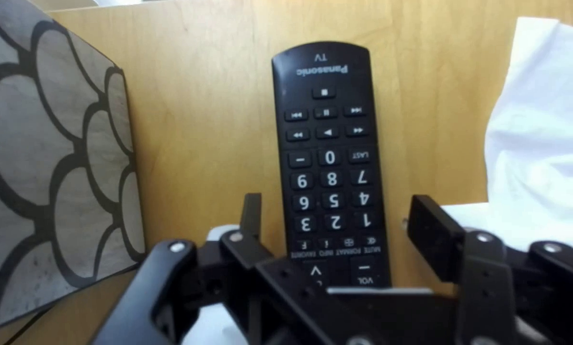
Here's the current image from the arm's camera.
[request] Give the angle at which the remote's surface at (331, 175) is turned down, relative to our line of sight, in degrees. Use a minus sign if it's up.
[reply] -3
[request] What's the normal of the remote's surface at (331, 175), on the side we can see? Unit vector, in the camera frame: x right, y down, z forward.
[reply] (0.02, -0.06, -1.00)
